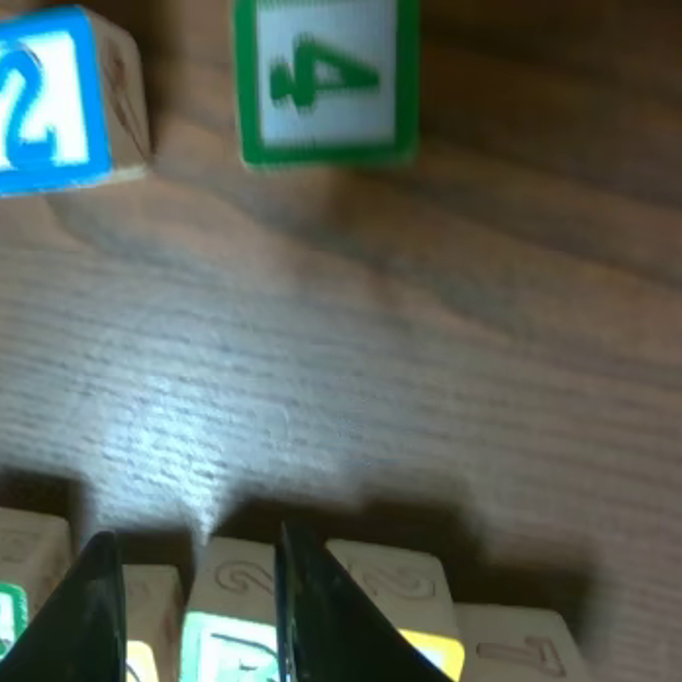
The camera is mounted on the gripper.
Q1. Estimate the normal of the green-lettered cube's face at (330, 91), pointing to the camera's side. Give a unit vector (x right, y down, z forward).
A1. (0.02, 0.29, -0.96)

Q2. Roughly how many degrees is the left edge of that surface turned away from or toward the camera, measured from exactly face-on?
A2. 0 degrees

